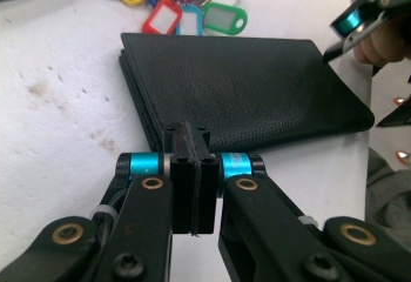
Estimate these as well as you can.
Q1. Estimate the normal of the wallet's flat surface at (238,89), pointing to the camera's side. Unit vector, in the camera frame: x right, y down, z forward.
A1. [0.41, -0.49, -0.77]

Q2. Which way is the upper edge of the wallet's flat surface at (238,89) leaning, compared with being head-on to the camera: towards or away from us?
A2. away from us

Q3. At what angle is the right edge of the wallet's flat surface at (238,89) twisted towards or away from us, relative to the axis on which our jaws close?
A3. away from us by 16°

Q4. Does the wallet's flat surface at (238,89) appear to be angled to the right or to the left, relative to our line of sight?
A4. to the right

